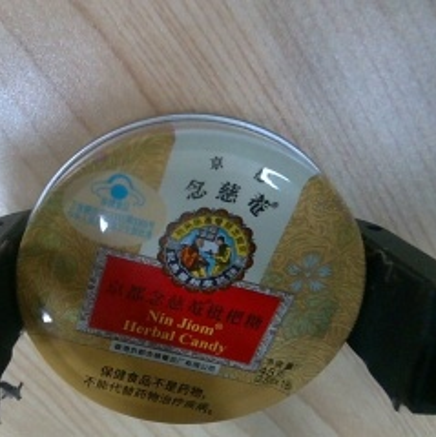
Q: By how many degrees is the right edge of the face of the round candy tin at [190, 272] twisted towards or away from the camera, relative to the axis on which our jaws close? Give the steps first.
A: Normal (right, down, forward): (0.15, 0.35, -0.93)
Line between the fingertips: (0.98, 0.01, 0.20)
Result: 2° towards the camera
